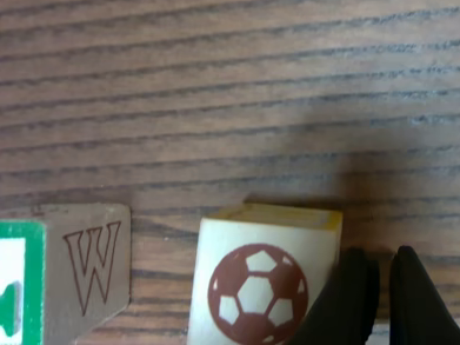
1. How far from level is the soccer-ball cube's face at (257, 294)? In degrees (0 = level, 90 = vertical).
6 degrees
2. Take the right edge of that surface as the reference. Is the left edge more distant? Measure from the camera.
Yes
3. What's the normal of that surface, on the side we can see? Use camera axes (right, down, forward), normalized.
[-0.38, -0.06, -0.92]
